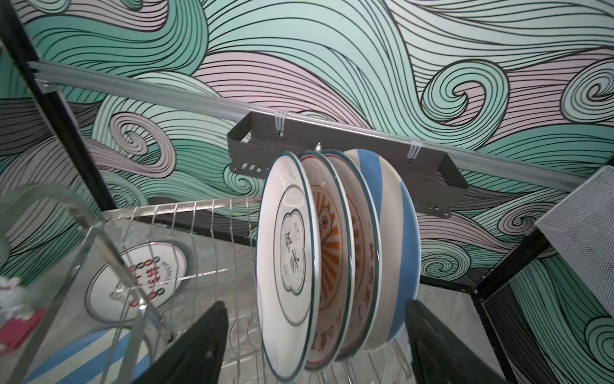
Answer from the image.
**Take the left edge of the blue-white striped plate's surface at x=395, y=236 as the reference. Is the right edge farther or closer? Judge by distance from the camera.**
Closer.

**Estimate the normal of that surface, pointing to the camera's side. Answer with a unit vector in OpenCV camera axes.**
x=-0.90, y=-0.10, z=-0.42

